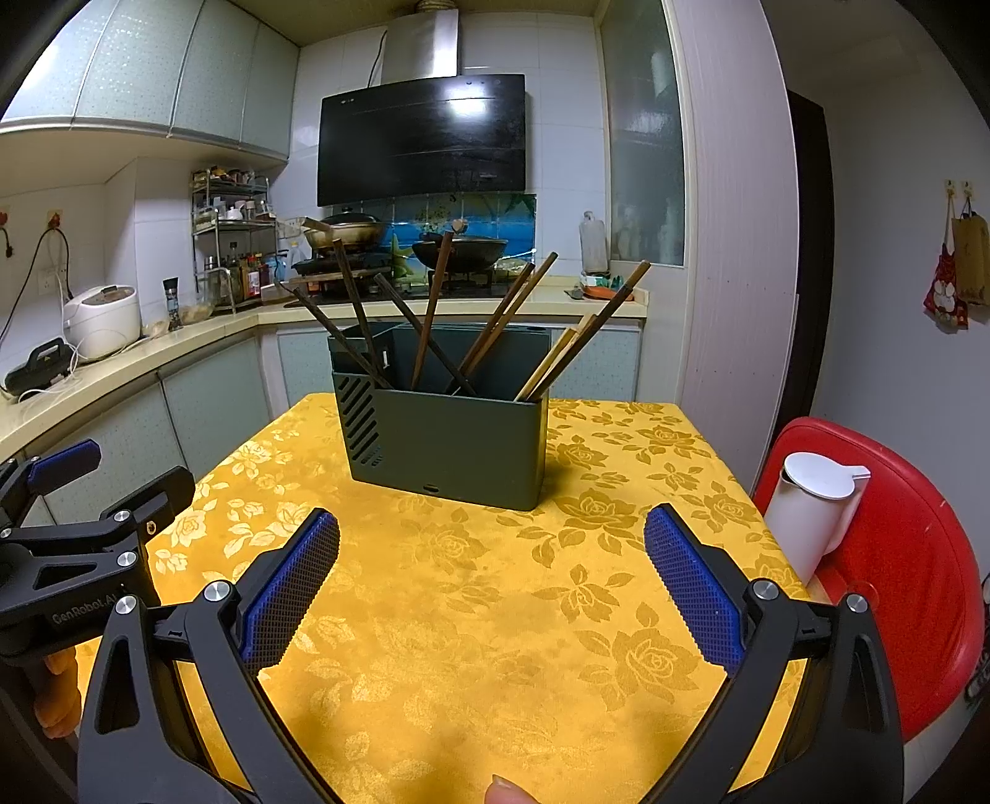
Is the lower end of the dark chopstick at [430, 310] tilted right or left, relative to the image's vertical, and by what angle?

13 degrees left

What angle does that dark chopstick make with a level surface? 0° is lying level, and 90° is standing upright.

71 degrees

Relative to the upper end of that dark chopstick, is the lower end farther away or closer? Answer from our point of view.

farther away

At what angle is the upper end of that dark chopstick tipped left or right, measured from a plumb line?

15 degrees right

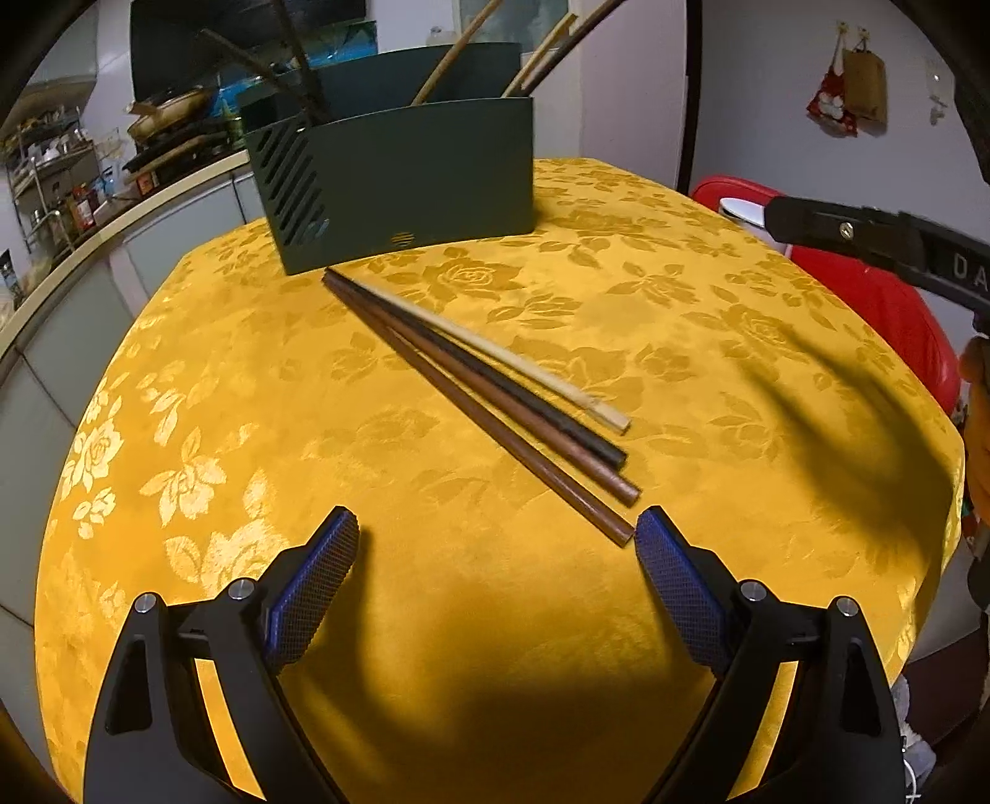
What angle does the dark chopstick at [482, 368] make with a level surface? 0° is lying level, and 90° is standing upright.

1 degree

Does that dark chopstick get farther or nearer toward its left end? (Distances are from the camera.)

farther

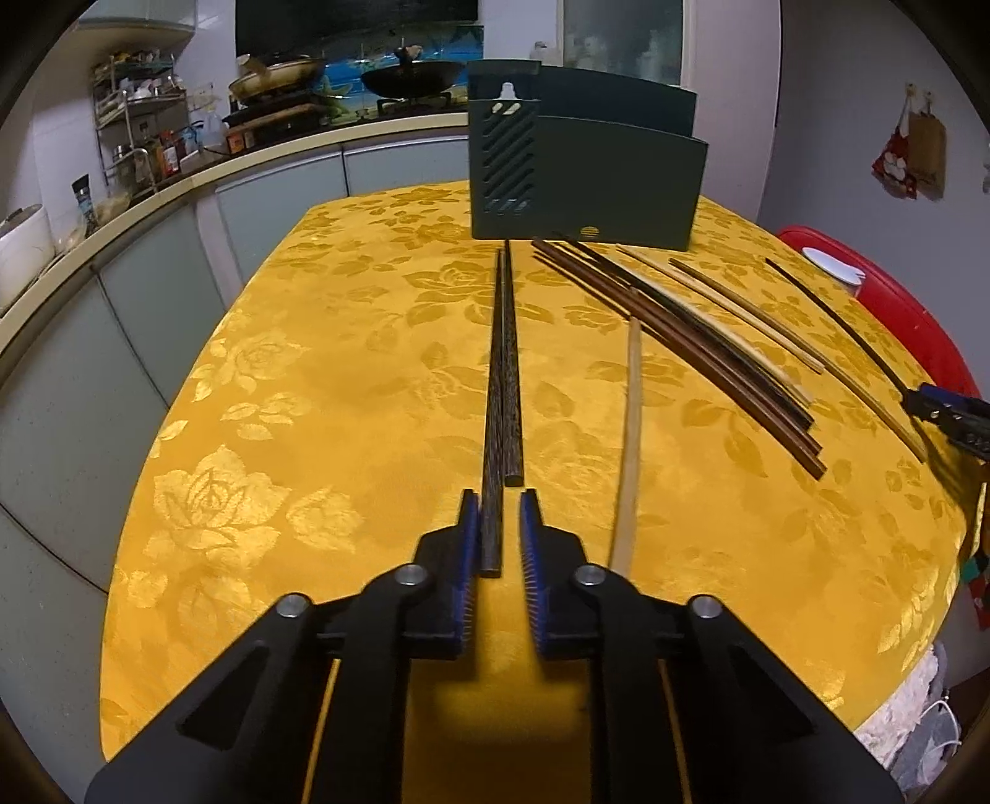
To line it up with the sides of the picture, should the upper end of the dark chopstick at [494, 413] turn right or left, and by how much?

turn it 2 degrees left

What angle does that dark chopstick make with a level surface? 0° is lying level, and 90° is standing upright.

1 degree

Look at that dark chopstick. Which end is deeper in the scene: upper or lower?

upper

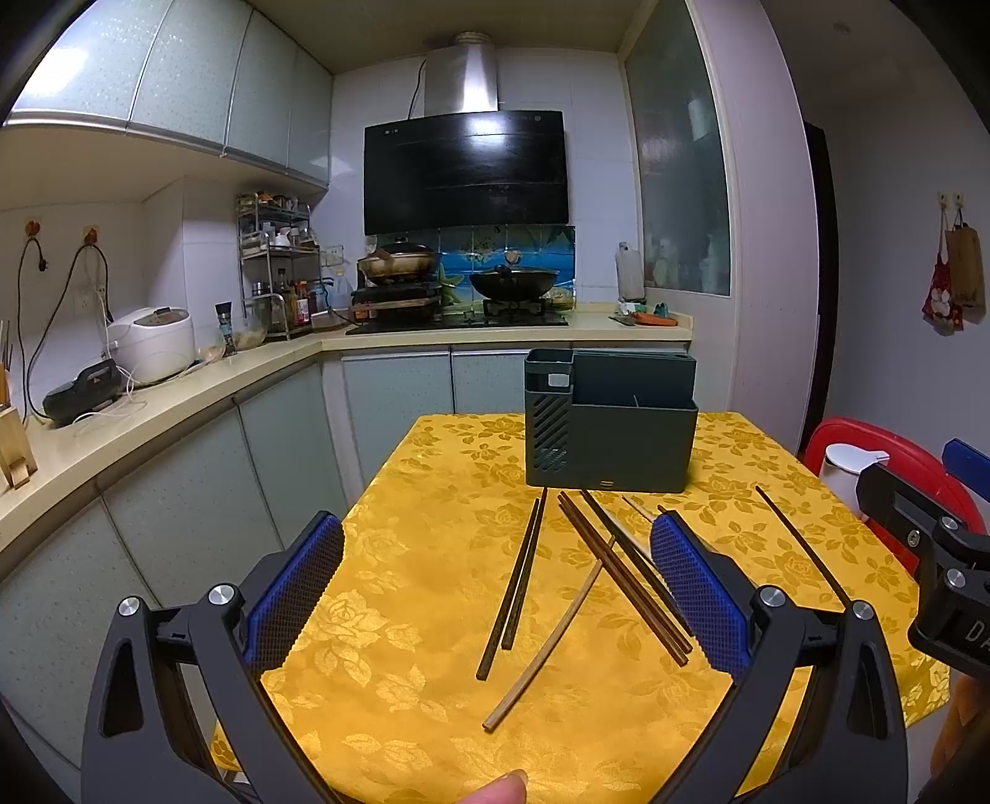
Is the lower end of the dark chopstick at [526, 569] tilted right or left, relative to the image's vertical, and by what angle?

13 degrees left

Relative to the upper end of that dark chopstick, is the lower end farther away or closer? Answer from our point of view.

closer

